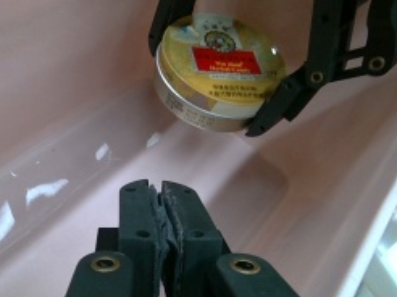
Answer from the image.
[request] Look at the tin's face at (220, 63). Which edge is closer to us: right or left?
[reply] left
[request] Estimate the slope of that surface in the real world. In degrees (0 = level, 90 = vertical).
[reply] 3°
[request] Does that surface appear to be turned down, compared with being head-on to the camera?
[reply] no
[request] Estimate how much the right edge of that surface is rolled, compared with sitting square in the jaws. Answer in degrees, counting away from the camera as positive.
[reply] 7
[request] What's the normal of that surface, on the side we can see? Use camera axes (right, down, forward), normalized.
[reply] x=0.29, y=-0.58, z=-0.76
